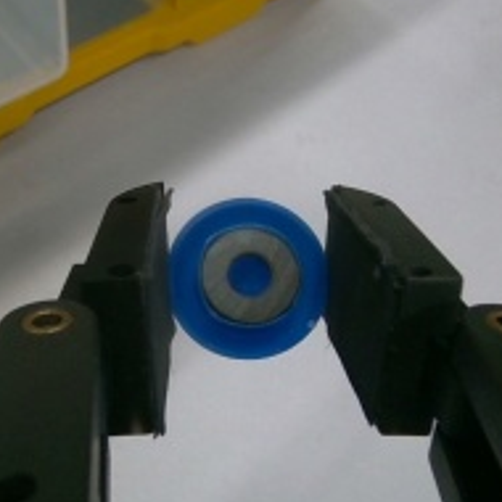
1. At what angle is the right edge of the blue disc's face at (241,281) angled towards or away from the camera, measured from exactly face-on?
away by 4 degrees
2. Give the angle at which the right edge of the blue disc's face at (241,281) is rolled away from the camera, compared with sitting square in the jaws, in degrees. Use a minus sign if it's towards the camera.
2
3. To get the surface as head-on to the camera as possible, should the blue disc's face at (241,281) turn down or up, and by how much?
turn it up by 4 degrees
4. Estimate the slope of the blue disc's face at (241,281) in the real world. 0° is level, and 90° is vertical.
32 degrees
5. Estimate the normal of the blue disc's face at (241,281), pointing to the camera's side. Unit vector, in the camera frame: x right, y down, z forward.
(0.09, 0.01, -1.00)
